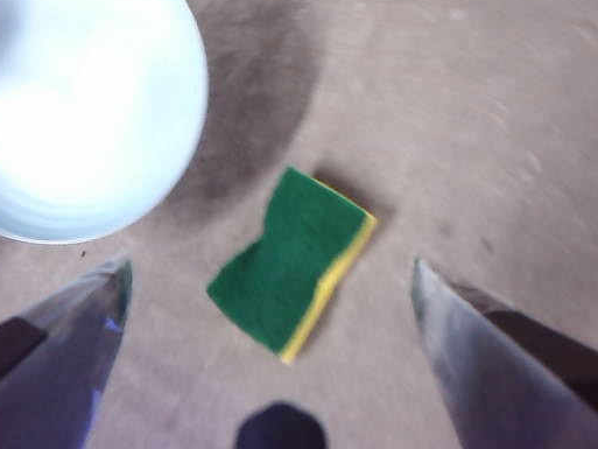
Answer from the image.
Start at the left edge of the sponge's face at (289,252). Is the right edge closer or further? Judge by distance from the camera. closer
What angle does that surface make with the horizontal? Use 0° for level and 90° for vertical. 6°
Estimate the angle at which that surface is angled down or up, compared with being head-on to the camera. up by 9°
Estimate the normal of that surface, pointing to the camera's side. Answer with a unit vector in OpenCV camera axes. [-0.31, -0.19, -0.93]
